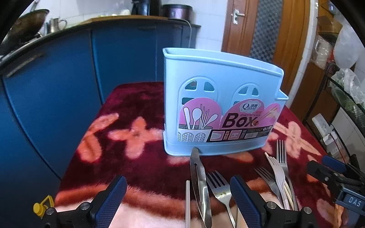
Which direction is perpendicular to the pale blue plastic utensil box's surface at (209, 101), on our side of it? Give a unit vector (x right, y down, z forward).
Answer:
x=0.06, y=0.54, z=-0.84
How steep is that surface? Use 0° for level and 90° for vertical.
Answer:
90°.
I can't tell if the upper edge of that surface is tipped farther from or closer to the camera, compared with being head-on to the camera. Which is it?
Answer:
Closer.
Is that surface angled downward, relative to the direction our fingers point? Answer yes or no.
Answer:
Yes.
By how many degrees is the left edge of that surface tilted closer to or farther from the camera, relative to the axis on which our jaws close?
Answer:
Closer by 2°.
